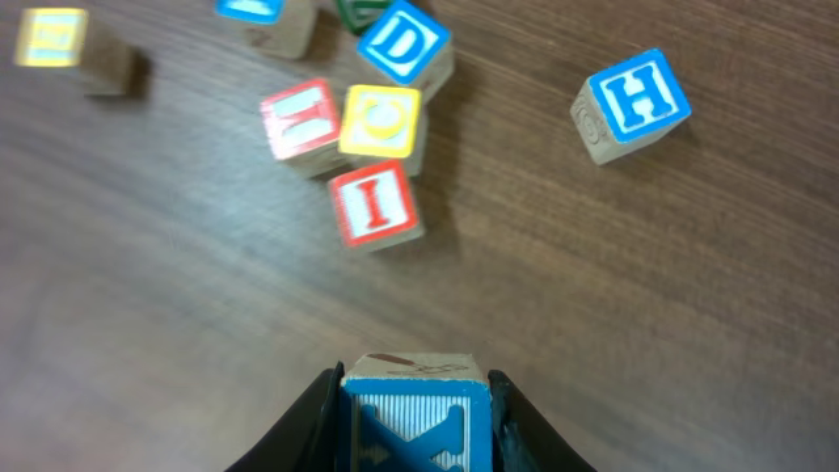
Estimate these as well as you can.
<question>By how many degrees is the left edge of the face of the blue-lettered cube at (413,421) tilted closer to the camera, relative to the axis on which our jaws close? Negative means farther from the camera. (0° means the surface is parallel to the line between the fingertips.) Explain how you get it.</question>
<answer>Normal (right, down, forward): (-0.02, -0.04, -1.00)
Line between the fingertips: (1.00, 0.01, 0.00)
Result: -1</answer>
